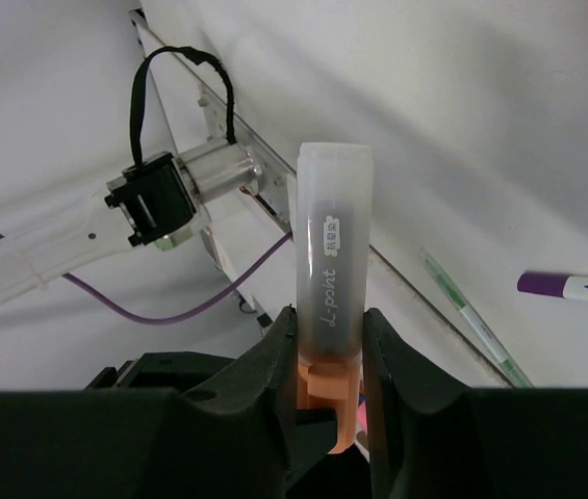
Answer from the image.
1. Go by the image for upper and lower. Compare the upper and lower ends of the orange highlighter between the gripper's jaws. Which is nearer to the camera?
The upper end
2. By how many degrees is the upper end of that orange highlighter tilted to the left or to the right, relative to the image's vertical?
1 degree to the right
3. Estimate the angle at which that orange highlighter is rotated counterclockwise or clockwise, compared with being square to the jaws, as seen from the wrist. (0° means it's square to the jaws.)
2 degrees clockwise
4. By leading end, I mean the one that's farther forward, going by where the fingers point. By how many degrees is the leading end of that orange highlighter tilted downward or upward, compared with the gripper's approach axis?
56 degrees upward
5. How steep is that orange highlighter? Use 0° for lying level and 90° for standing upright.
23 degrees
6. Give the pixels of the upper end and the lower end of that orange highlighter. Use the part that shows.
(334, 143) and (326, 452)
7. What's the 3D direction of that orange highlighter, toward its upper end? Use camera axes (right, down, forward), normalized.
[0.00, -0.97, -0.24]
